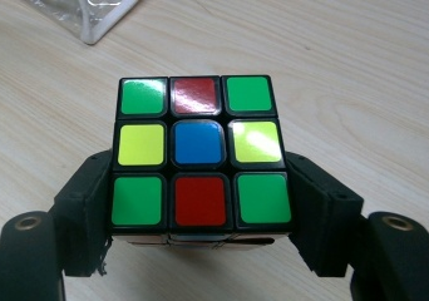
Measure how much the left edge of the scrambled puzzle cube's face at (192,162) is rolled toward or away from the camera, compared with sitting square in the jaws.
away from the camera by 2 deg

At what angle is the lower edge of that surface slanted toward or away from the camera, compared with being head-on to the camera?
toward the camera by 20 deg

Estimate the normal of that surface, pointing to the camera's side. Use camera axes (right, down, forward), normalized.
x=0.12, y=-0.39, z=-0.92

